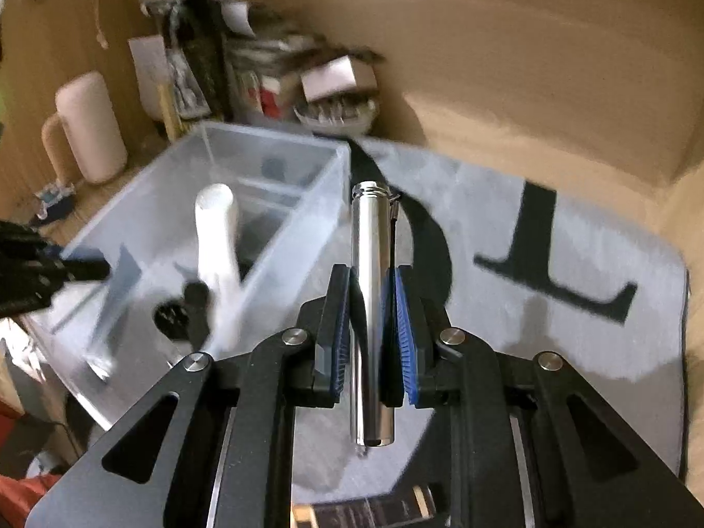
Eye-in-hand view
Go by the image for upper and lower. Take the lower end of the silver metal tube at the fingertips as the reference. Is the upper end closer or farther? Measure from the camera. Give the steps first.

Ends: upper <372, 182>; lower <366, 446>
Axis, lower to upper (right, down, forward): (0.04, -0.96, 0.28)
Result: farther

